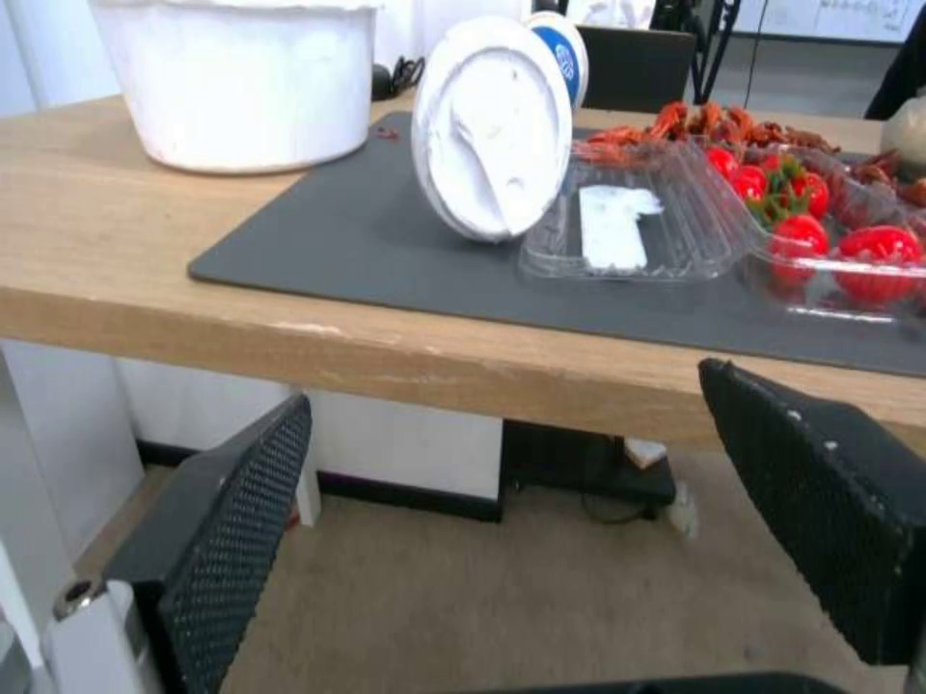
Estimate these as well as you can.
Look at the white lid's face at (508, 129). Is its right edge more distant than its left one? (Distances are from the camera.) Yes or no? Yes.
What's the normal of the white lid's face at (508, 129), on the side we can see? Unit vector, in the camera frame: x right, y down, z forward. (0.07, 0.36, -0.93)
